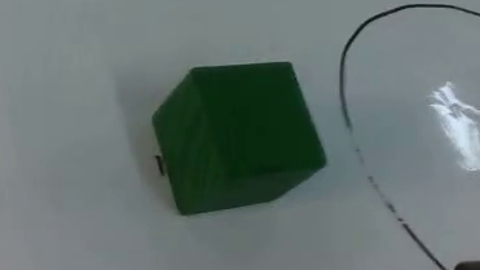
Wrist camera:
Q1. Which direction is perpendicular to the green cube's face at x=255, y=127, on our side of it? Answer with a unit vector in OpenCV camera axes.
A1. x=0.39, y=-0.40, z=-0.83

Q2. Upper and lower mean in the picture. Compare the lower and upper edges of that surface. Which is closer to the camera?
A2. The lower edge

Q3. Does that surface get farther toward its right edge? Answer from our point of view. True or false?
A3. True

